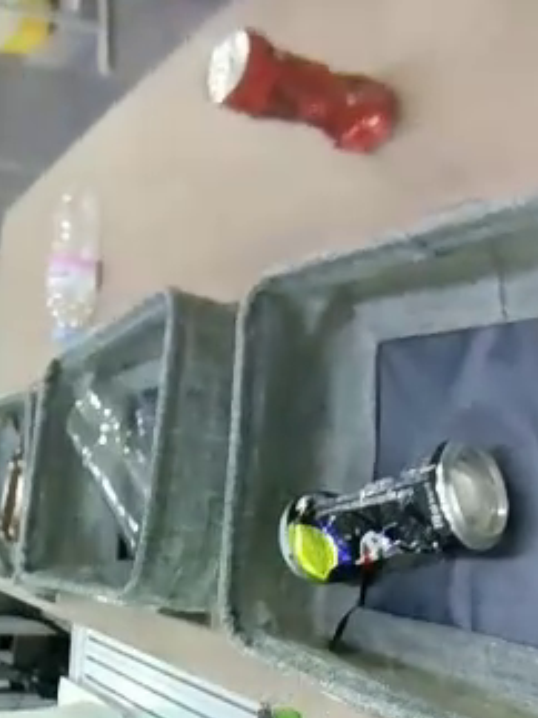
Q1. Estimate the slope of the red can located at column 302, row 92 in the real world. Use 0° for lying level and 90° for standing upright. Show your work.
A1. Ends: left column 210, row 60; right column 393, row 128
Axis, right to left (right, down, forward): x=-0.74, y=-0.07, z=-0.66
Up: x=-0.83, y=-0.13, z=-0.55
Result: 81°.

